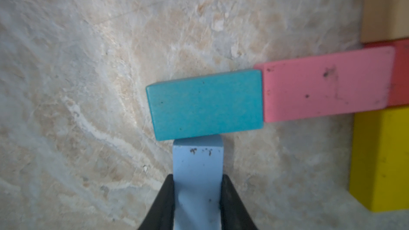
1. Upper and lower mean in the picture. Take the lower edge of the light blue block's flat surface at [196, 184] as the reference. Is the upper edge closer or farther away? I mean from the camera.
closer
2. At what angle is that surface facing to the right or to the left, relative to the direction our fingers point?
0 deg
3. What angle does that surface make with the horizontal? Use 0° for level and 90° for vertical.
4 deg
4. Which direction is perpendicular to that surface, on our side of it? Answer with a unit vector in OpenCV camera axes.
(0.03, 0.27, -0.96)
